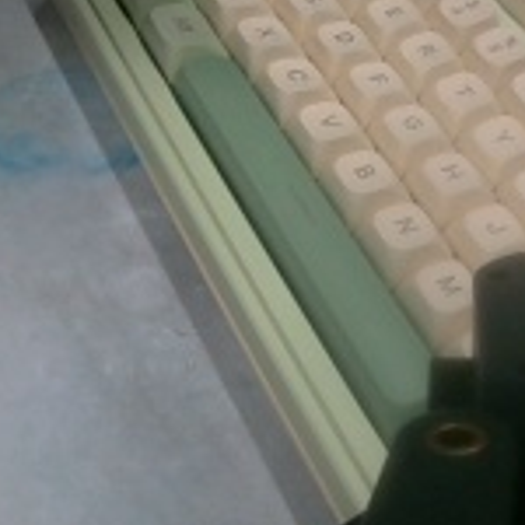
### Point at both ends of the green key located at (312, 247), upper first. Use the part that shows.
(193, 59) and (422, 418)

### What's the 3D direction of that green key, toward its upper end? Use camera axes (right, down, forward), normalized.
[-0.41, -0.71, 0.57]

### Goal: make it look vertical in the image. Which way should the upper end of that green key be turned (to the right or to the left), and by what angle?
Turn it to the right by 33°

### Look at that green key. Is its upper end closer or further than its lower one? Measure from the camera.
Further

